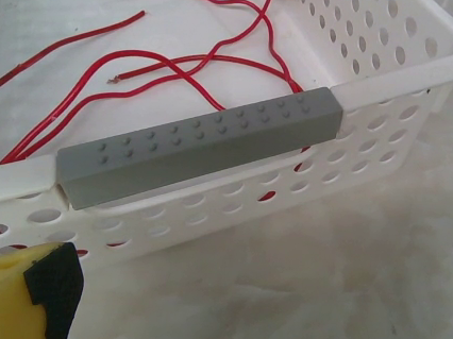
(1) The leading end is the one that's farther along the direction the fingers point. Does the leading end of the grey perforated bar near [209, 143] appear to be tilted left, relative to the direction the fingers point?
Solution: No
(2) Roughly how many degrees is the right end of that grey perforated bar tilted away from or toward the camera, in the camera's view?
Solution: Away from the camera by 7°
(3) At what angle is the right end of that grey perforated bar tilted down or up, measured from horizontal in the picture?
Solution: Up by 15°
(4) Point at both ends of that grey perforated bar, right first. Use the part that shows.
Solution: [341, 108] and [59, 183]
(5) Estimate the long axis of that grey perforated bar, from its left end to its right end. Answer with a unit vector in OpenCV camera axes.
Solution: (0.95, -0.27, 0.13)
